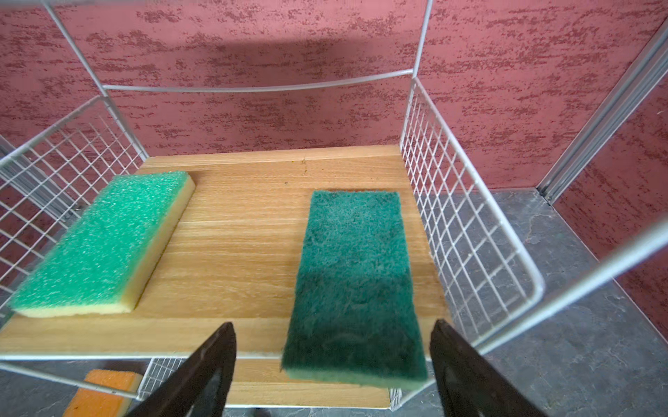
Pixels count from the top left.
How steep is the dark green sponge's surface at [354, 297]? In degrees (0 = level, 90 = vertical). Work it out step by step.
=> Normal (right, down, forward): (-0.07, -0.69, -0.72)
Up: (-0.05, -0.67, -0.74)
Result: 2 deg
